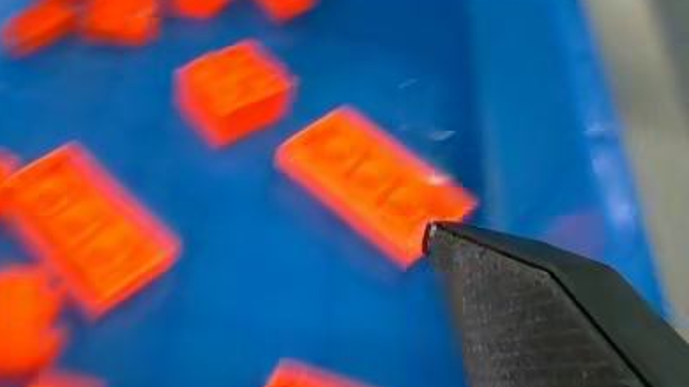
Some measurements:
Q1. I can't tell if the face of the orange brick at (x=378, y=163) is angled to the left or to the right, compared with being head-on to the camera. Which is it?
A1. To the right.

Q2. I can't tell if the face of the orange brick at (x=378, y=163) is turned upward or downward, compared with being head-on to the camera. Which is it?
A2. Upward.

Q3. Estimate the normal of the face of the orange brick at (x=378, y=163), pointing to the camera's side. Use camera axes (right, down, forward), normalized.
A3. [0.13, -0.60, -0.79]

